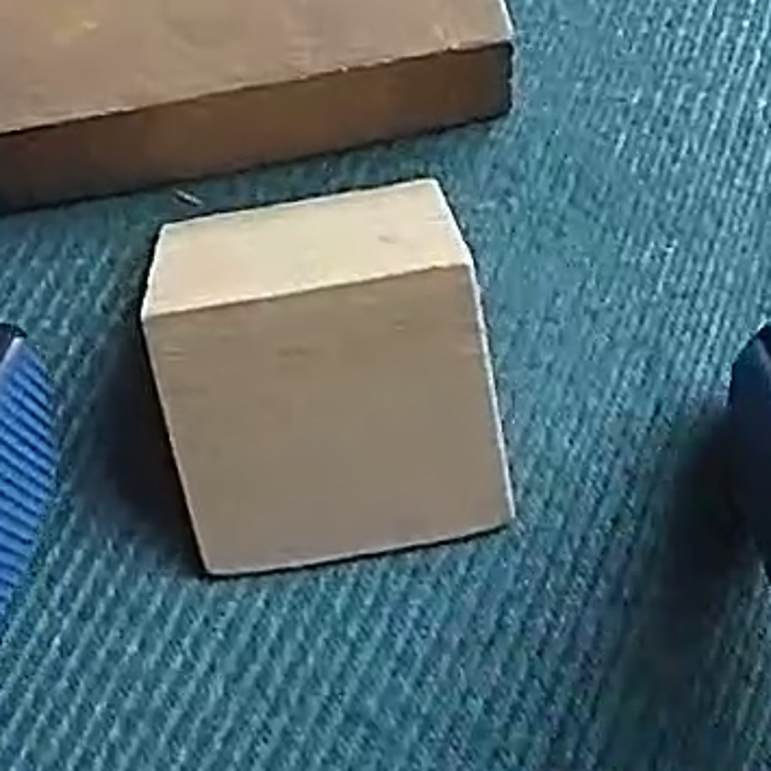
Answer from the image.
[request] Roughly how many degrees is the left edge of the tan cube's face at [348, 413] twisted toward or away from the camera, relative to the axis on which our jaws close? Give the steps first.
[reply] Normal (right, down, forward): x=0.06, y=0.37, z=-0.93
Line between the fingertips: x=1.00, y=0.00, z=-0.01
Result: 4° toward.
